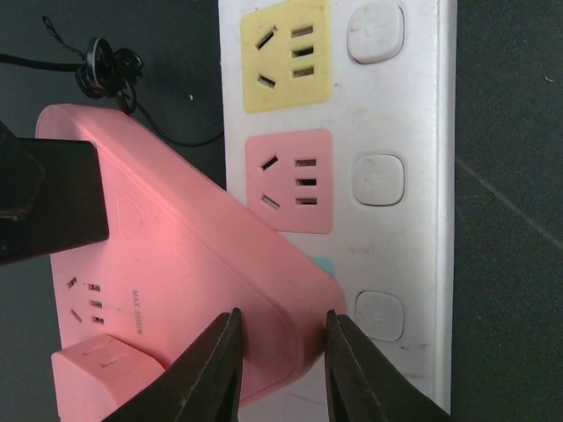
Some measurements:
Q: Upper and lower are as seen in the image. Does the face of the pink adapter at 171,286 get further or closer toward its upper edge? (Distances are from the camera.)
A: Closer
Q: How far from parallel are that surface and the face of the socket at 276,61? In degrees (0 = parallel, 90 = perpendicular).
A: 3 degrees
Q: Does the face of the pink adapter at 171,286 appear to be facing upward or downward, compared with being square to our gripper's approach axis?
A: Up
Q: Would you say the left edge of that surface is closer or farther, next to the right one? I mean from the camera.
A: Farther
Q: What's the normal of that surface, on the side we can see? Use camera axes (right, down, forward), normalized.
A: (-0.51, 0.08, -0.86)
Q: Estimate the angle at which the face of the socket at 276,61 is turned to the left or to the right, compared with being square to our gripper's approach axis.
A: Left by 30 degrees
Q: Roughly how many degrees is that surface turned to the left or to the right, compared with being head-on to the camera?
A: Left by 31 degrees
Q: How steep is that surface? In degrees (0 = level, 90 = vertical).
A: 2 degrees
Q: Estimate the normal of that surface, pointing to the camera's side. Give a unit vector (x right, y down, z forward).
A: (-0.50, 0.13, -0.86)
